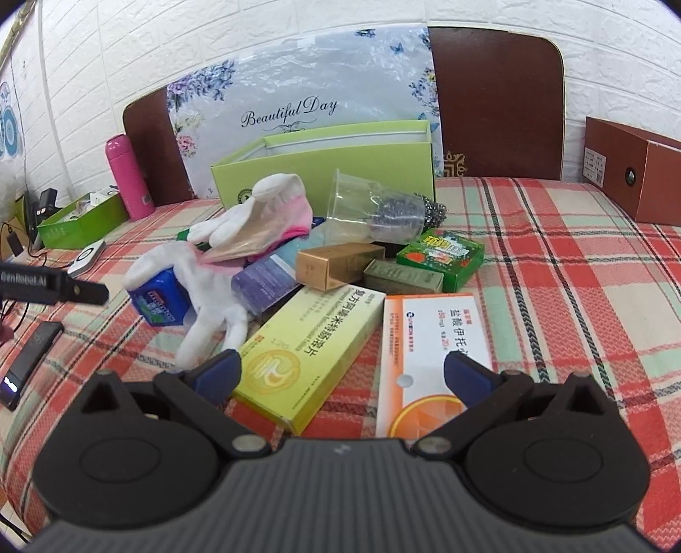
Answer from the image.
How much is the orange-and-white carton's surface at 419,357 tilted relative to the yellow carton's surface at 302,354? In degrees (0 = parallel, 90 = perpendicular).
2°.
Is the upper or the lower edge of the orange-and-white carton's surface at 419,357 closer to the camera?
Lower.
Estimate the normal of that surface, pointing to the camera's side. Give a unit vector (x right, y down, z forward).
(-0.15, -0.80, -0.58)
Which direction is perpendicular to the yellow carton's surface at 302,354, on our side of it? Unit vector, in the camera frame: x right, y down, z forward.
(-0.12, -0.81, -0.57)
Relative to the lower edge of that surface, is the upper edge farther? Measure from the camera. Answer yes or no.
Yes.
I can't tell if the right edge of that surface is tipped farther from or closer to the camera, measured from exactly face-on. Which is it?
Closer.
